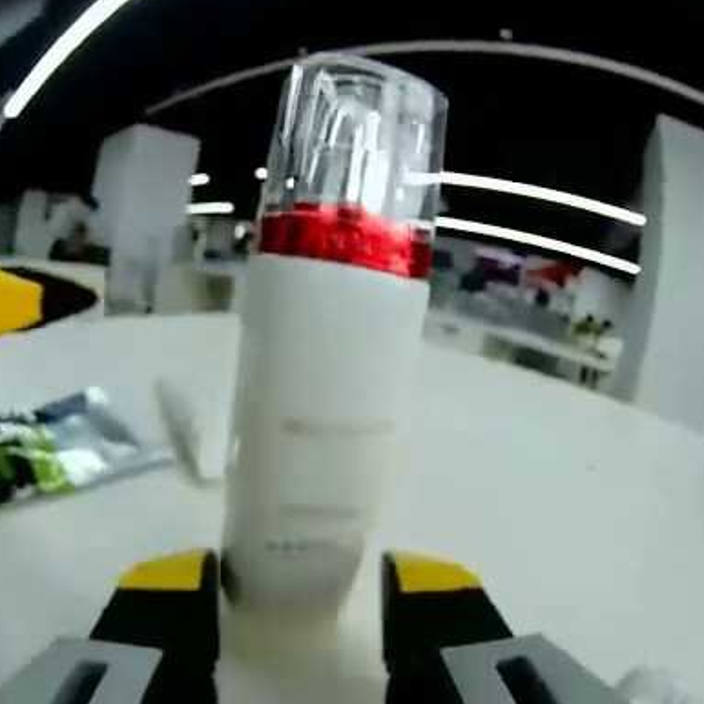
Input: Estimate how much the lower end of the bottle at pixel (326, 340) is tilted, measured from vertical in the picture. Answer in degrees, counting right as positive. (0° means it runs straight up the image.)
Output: -8
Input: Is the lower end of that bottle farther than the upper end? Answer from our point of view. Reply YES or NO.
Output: YES
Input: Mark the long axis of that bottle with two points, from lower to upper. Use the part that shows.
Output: (282, 625) and (363, 58)
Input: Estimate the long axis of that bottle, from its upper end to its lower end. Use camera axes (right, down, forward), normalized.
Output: [-0.16, 0.98, 0.15]
